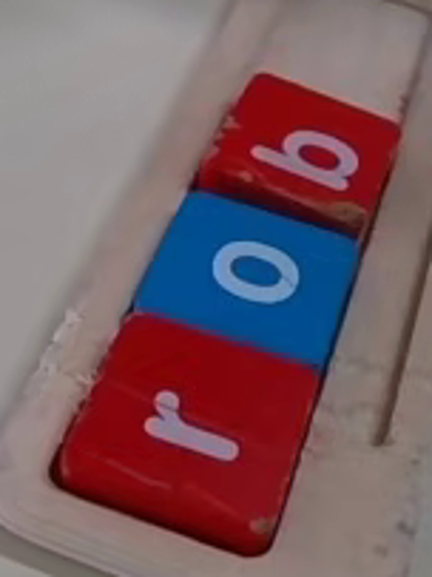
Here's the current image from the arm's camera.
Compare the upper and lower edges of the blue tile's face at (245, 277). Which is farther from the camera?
the upper edge
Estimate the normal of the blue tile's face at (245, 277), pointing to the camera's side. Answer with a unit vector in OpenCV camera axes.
x=0.18, y=-0.69, z=-0.70
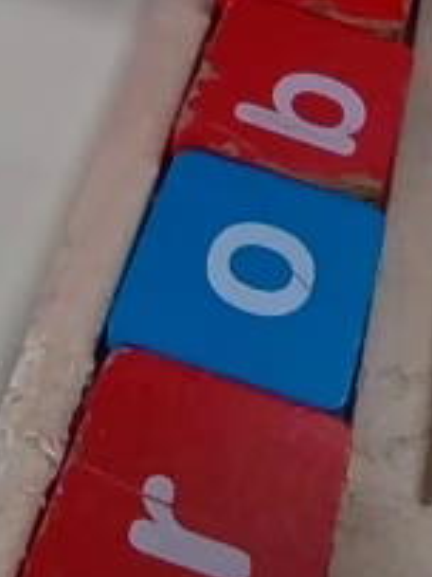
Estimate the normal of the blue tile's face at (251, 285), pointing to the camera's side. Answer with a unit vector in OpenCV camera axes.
x=0.12, y=-0.52, z=-0.85
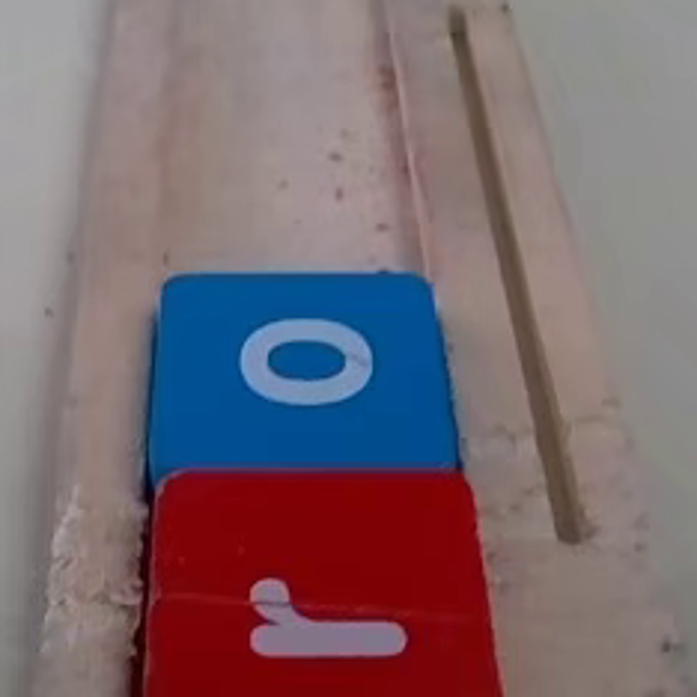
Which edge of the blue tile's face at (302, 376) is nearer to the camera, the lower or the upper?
the lower edge
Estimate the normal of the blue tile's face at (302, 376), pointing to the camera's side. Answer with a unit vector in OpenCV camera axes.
x=0.07, y=-0.74, z=-0.67
